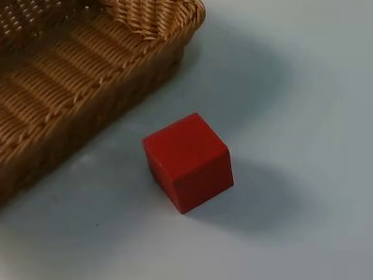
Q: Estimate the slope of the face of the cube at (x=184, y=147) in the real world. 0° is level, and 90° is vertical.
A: 1°
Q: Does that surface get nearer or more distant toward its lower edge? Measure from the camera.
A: Nearer
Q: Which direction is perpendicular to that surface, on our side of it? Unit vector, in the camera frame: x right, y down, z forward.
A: [-0.14, -0.63, -0.76]
